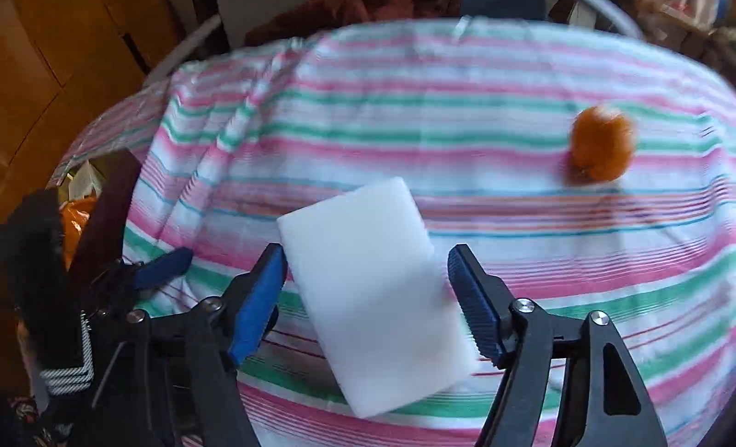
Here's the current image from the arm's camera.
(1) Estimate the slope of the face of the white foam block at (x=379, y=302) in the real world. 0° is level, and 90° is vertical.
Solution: 20 degrees
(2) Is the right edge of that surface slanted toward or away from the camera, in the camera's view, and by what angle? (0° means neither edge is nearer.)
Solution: away from the camera by 3 degrees
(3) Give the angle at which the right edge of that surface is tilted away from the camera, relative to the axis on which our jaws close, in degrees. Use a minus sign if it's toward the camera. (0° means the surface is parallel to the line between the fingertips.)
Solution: 1
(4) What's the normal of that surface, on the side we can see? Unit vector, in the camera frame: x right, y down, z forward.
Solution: (0.02, -0.19, -0.98)
